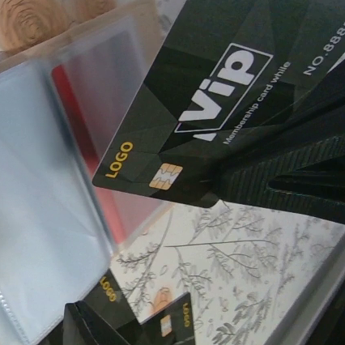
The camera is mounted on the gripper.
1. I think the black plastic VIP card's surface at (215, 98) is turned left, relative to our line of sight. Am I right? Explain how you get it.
Normal (right, down, forward): x=0.35, y=0.59, z=-0.72
Result: no
